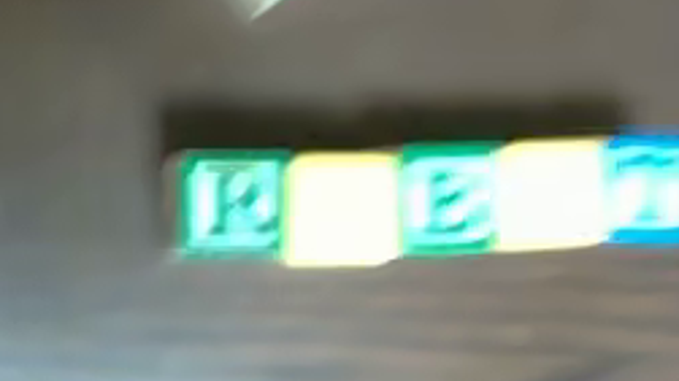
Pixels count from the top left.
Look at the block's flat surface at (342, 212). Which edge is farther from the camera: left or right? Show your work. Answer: Normal (right, down, forward): [0.37, 0.00, -0.93]
Result: right
